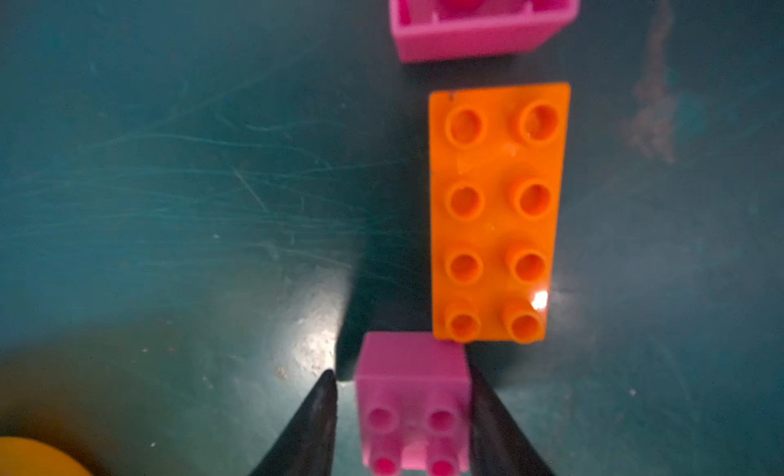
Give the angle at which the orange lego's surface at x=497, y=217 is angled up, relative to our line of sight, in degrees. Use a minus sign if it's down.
-13

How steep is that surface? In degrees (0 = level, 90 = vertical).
1°

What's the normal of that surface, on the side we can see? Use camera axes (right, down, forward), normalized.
(-0.10, 0.29, -0.95)

